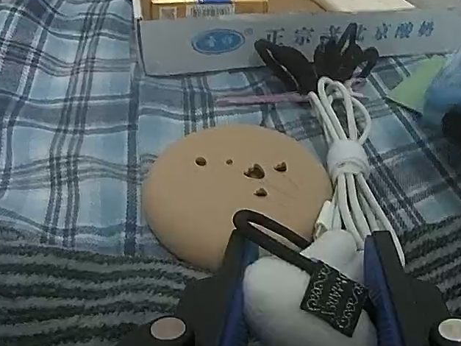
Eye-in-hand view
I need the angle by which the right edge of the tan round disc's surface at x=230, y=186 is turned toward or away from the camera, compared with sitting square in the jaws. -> 7 deg away from the camera
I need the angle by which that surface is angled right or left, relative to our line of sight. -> 1 deg right
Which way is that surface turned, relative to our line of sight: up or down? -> up
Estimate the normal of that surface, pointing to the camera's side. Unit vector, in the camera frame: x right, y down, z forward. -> x=0.01, y=-0.70, z=-0.71
